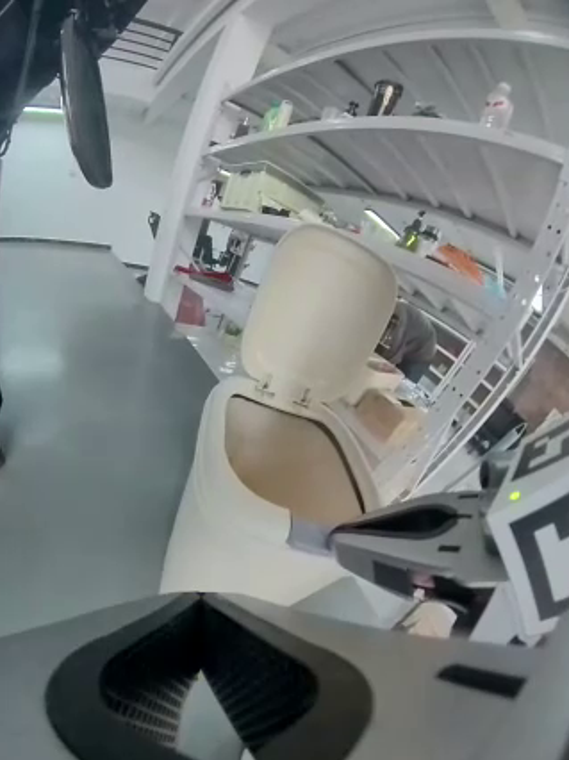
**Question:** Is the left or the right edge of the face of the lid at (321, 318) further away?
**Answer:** the right edge

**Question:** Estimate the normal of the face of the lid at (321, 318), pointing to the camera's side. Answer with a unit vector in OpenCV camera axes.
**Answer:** [0.19, 0.36, -0.91]

